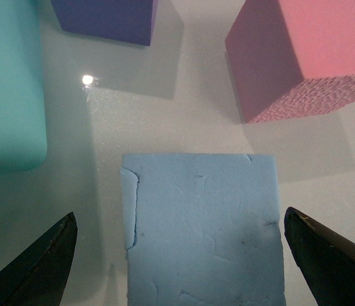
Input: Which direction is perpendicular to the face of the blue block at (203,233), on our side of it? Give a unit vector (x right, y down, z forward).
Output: [0.17, -0.23, -0.96]
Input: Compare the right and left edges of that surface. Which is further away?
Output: Right.
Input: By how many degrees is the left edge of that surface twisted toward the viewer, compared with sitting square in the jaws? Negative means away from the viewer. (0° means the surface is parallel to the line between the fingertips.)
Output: 3
